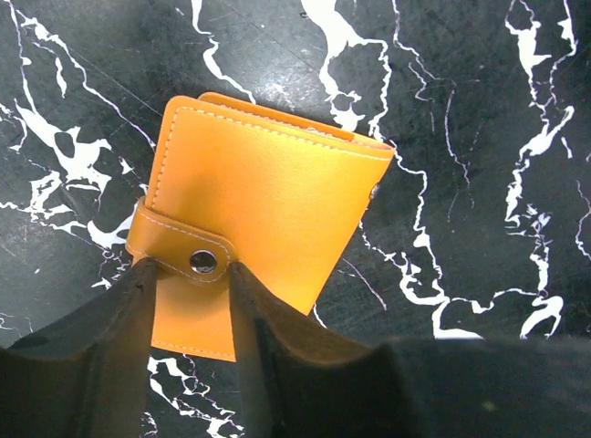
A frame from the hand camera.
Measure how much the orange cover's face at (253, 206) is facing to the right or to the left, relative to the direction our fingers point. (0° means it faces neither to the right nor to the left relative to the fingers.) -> 1 degree to the left.
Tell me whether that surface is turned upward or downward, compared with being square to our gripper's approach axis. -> Upward.
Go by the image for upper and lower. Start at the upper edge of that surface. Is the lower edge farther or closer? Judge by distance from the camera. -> Farther.
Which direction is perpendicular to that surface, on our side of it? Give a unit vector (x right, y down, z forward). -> [0.20, 0.44, -0.87]
